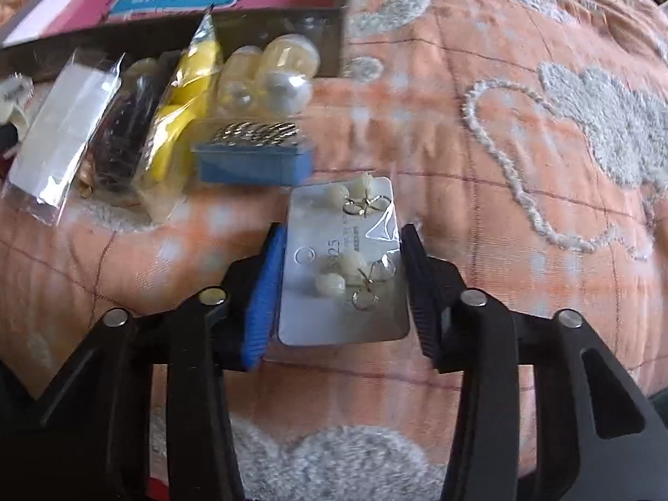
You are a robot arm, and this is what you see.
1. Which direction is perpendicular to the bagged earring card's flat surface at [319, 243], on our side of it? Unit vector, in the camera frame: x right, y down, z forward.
x=-0.11, y=-0.33, z=-0.94
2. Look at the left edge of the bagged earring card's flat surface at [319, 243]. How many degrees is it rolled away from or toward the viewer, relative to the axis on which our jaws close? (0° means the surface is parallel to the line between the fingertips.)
away from the viewer by 5°
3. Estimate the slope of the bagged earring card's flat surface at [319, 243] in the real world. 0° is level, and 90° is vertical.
7°
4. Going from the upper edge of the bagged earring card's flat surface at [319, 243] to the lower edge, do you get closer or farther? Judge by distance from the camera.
closer
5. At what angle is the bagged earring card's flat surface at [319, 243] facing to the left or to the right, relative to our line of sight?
to the left by 9°
